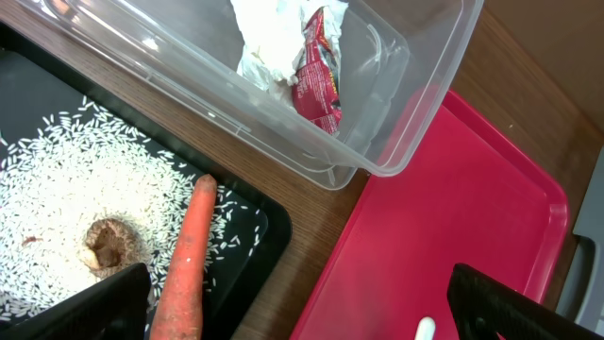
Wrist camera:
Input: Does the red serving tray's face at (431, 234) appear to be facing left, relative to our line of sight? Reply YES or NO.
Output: NO
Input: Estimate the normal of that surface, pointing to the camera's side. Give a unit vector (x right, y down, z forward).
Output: [0.33, -0.03, -0.94]
